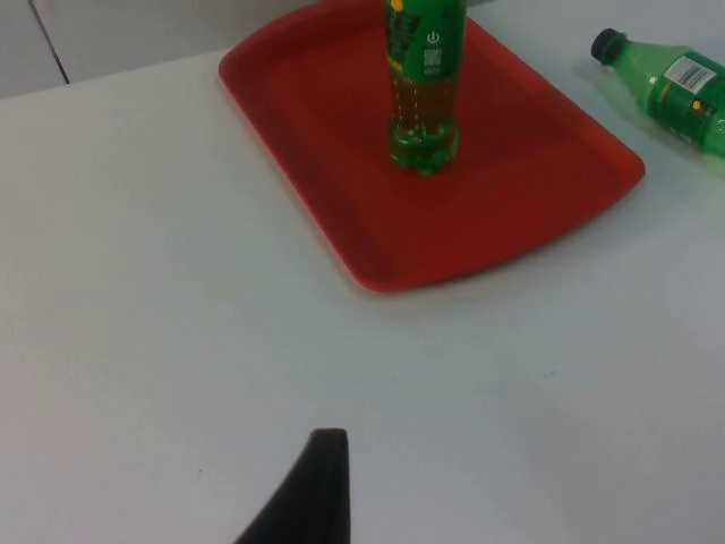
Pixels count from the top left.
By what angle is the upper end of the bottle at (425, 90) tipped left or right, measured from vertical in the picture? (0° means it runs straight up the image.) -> right by 1°
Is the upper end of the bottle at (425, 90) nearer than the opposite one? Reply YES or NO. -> YES
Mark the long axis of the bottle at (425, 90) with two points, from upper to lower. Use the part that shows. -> (426, 0) and (424, 173)
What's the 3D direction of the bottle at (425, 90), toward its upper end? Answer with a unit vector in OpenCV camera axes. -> [-0.07, -0.54, -0.84]
